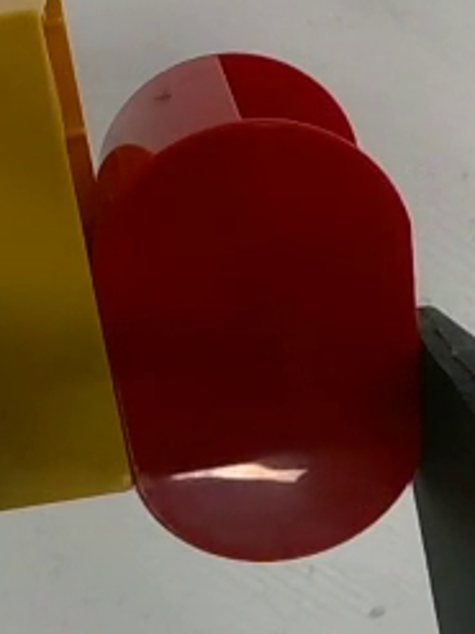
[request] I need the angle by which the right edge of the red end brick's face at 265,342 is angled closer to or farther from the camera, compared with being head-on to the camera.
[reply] Farther by 7°.
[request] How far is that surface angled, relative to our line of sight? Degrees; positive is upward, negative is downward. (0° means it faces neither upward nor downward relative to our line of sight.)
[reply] -27
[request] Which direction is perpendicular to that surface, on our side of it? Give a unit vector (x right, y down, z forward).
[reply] (0.09, 0.43, -0.90)
